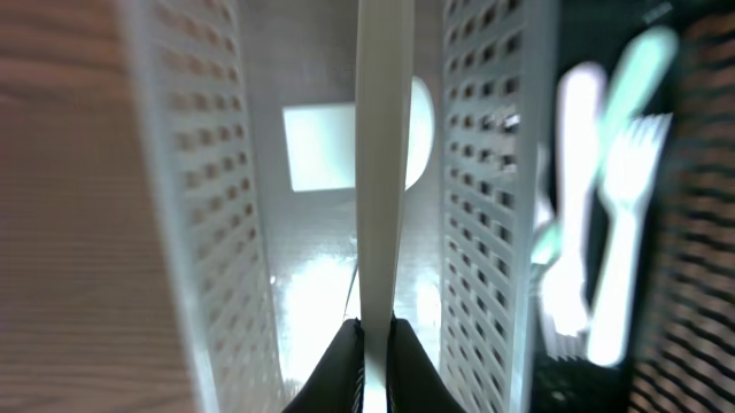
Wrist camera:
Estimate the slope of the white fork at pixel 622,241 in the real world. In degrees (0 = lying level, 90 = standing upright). 0 deg
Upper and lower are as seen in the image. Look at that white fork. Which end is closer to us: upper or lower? the upper end
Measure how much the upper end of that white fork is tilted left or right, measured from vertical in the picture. 8 deg right
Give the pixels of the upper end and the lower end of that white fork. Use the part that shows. 640,115 and 604,366
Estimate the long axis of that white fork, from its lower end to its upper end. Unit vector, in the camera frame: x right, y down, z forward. x=-0.04, y=-0.97, z=-0.26
